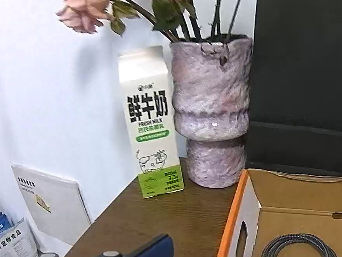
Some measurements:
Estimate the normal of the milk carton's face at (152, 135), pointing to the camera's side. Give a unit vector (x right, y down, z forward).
x=0.16, y=0.34, z=-0.93

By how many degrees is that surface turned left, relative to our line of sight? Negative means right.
-6

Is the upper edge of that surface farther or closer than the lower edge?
Closer.

